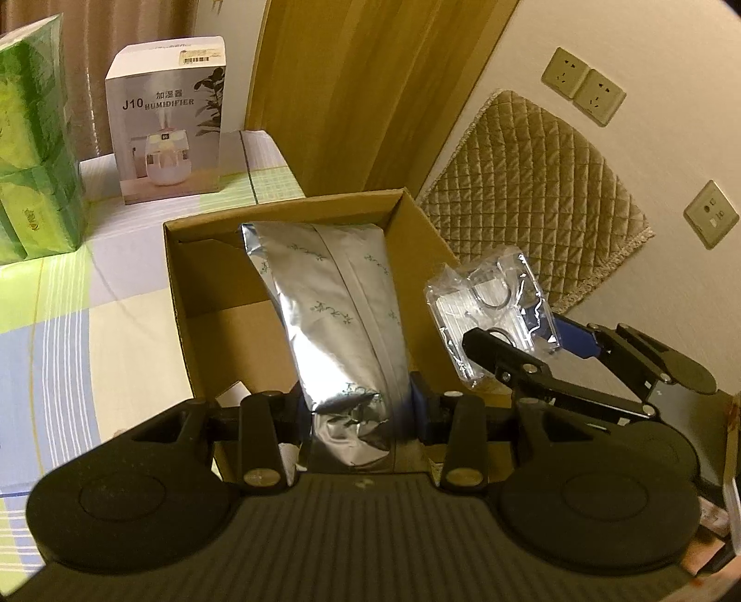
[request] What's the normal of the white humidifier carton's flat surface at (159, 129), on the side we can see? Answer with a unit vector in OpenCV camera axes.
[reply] (0.37, 0.82, -0.44)
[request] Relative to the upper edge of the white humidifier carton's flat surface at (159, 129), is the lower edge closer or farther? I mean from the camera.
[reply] Farther
